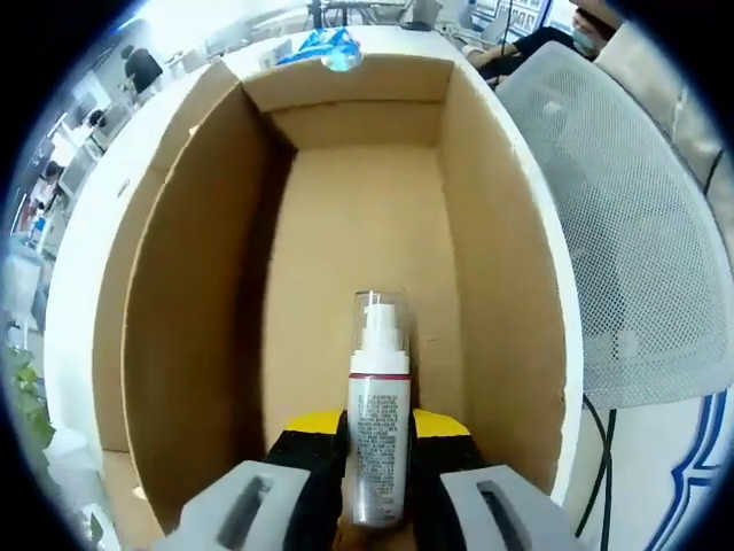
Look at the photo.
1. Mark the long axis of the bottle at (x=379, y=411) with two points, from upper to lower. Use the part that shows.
(x=378, y=292) and (x=379, y=527)
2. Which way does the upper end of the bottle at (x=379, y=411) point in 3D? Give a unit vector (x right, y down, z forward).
[0.02, -0.87, 0.49]
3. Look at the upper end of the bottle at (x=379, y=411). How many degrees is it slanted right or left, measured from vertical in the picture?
0°.
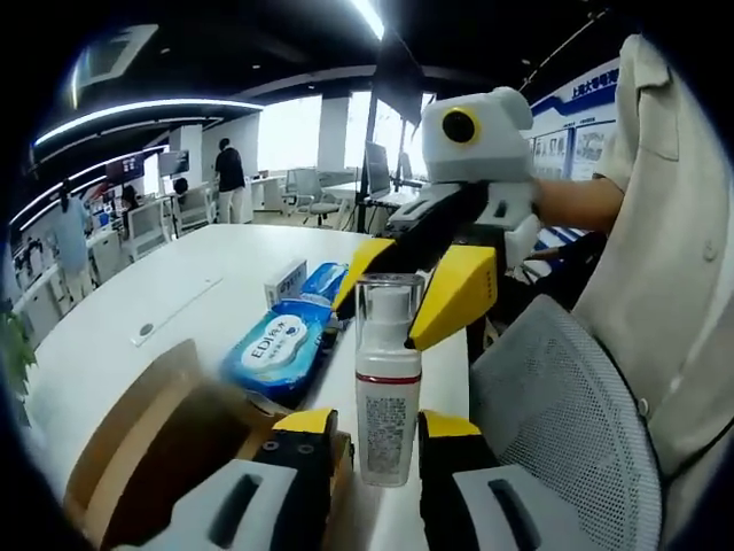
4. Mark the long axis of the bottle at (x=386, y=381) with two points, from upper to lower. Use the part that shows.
(x=385, y=274) and (x=386, y=486)
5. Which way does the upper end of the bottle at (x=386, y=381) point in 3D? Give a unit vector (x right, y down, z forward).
[-0.02, -1.00, -0.01]
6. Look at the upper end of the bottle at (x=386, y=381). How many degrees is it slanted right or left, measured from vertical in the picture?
0°.
